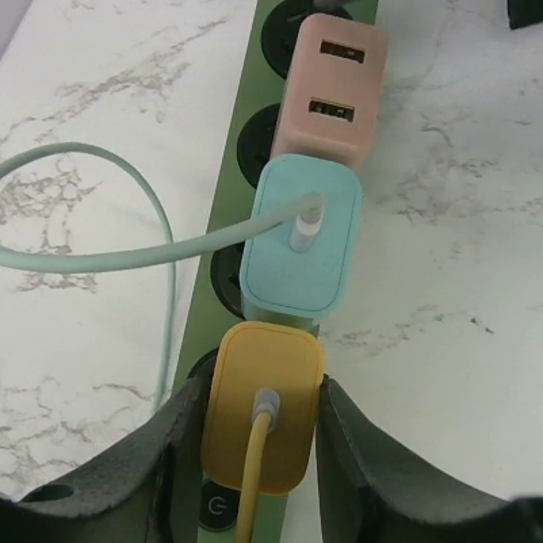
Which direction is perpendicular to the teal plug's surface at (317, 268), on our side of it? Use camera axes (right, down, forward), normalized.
(-0.03, -0.27, -0.96)
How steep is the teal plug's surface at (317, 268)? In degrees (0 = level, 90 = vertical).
17 degrees
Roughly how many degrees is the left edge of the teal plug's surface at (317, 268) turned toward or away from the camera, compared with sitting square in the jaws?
2 degrees away from the camera
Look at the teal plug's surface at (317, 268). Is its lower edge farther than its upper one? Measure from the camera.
No
